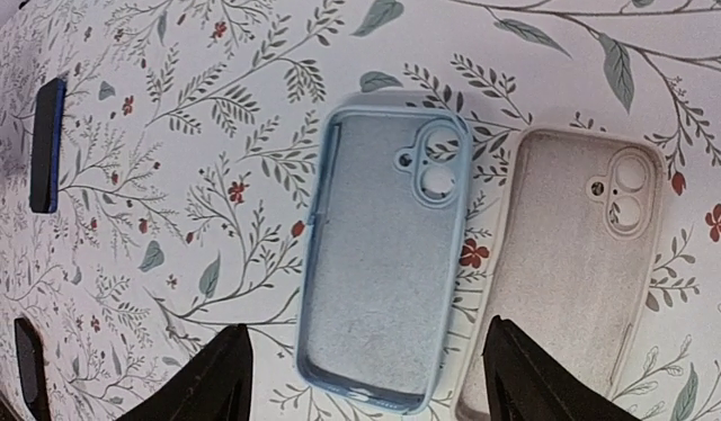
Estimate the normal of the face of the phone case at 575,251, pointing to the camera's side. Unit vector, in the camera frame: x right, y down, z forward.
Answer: (-0.35, 0.01, -0.94)
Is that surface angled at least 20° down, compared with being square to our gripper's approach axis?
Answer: Nope
